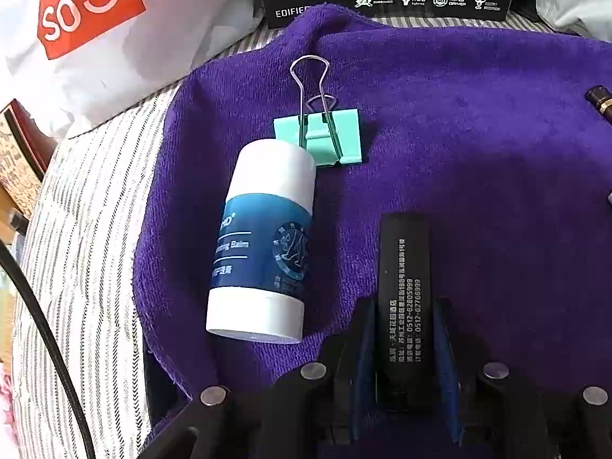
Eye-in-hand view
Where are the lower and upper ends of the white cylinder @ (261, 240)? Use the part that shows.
(250, 340) and (281, 140)

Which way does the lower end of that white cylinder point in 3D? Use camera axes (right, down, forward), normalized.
[-0.10, 0.91, -0.41]

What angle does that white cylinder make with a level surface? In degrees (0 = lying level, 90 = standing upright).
0°

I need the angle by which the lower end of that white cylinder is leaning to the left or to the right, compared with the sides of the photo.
9° left

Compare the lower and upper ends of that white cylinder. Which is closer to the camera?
lower

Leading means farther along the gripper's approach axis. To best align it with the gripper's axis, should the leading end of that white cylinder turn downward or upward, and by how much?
turn it 49° down

